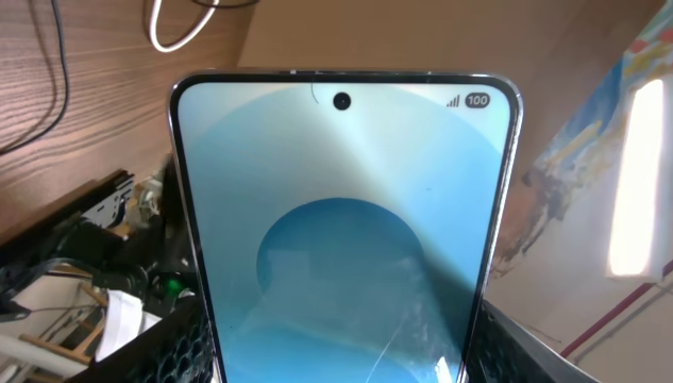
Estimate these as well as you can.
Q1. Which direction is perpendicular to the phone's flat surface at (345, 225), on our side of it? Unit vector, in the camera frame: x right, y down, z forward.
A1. x=-0.03, y=0.37, z=-0.93

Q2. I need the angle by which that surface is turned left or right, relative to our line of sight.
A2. 1 degree left

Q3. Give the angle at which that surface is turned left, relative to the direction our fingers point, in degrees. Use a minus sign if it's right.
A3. 1

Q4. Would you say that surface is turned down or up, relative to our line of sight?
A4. down

